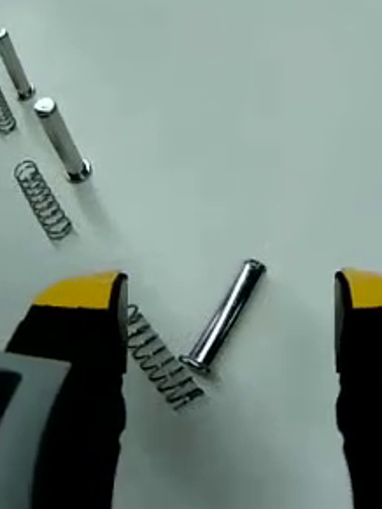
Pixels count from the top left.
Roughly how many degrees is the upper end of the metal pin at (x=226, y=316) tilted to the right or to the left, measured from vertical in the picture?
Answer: To the right by 30°.
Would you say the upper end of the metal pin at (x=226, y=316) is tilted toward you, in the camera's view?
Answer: No.
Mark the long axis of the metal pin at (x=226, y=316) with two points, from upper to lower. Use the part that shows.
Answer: (x=257, y=260) and (x=193, y=370)
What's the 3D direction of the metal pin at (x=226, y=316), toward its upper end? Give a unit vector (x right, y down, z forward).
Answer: [0.52, -0.80, 0.30]
